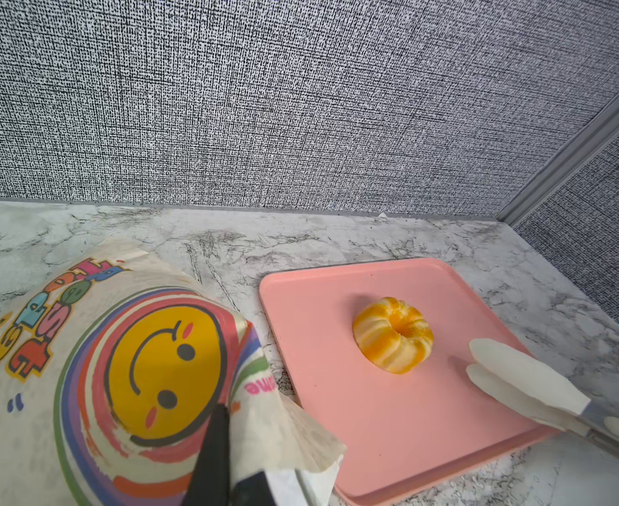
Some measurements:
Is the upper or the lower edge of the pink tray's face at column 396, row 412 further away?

Upper.

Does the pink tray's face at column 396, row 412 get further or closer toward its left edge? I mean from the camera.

Closer.

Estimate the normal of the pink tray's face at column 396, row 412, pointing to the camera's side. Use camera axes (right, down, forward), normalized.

x=0.36, y=-0.67, z=-0.64

